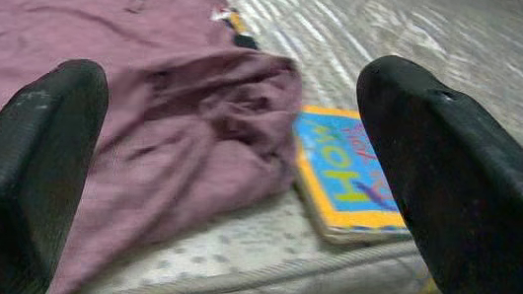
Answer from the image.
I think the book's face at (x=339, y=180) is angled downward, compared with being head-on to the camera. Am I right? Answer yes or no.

no

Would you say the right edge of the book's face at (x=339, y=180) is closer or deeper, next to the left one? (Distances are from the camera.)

deeper

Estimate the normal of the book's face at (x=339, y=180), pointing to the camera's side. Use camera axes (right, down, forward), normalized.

(0.40, -0.67, -0.62)

